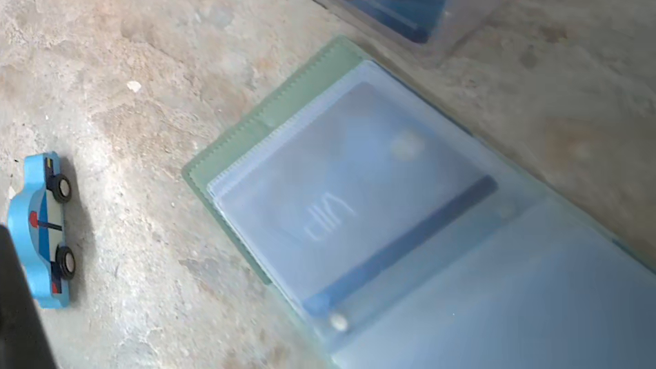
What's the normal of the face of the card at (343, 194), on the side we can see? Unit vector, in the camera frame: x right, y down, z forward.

(-0.11, -0.14, -0.98)

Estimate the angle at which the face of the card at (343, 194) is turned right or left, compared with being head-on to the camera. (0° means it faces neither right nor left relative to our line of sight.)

left by 5 degrees

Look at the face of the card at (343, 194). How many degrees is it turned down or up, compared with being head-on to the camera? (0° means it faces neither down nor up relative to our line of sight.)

up by 7 degrees

